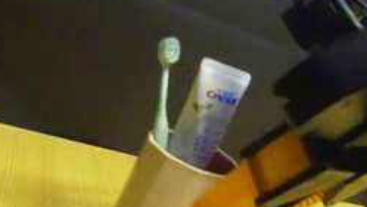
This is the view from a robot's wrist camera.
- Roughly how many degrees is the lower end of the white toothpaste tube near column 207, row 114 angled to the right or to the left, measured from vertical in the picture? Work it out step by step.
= Ends: lower column 183, row 162; upper column 228, row 66
Result: Left by 25°
